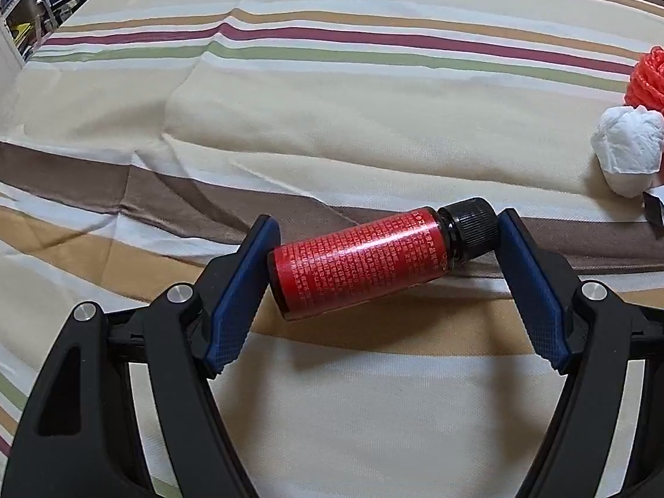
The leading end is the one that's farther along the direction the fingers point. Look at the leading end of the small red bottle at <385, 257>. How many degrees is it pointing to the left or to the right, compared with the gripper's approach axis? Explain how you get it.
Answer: Ends: right <496, 216>; left <271, 289>
Axis, left to right (right, down, forward): (0.96, -0.28, 0.06)
Fingers: (0.12, -0.57, 0.82)
Result: right by 71°
